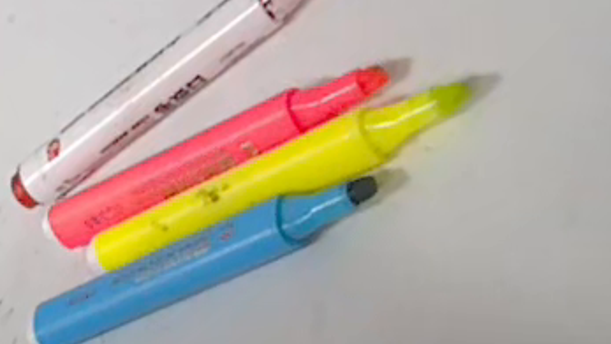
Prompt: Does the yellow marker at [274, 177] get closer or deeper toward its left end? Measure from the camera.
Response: deeper

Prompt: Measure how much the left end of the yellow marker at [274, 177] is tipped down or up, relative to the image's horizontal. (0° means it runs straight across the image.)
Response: down by 23 degrees

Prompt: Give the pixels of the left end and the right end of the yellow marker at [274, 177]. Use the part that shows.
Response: [92, 254] and [471, 92]

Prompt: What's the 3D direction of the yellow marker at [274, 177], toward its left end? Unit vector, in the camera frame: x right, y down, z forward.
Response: [-0.85, 0.32, 0.42]

